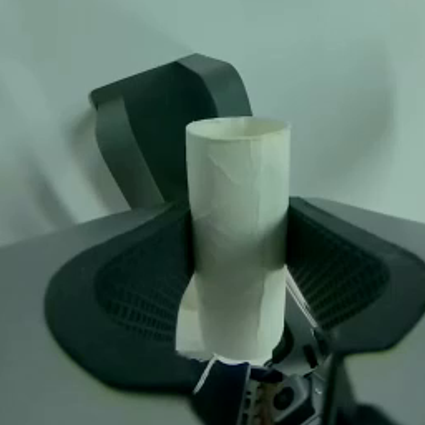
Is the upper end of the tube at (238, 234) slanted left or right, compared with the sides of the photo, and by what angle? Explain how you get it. Ends: upper (234, 117); lower (243, 366)
Result: 2° left
